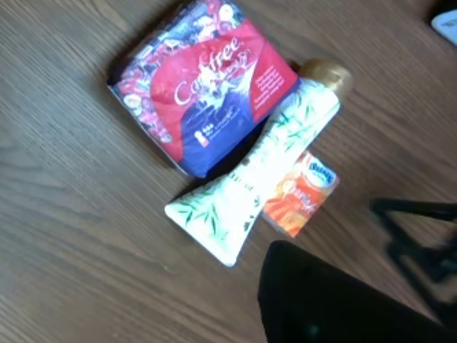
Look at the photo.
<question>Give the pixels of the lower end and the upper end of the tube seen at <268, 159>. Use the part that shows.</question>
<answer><200, 243> and <342, 66></answer>
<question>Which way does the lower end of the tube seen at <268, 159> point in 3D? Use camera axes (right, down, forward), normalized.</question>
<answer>(-0.59, 0.78, -0.22)</answer>
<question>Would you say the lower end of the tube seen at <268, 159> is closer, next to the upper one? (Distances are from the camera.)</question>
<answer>Yes</answer>
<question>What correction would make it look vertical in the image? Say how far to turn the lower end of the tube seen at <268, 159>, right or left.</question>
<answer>Turn it right by 39°</answer>
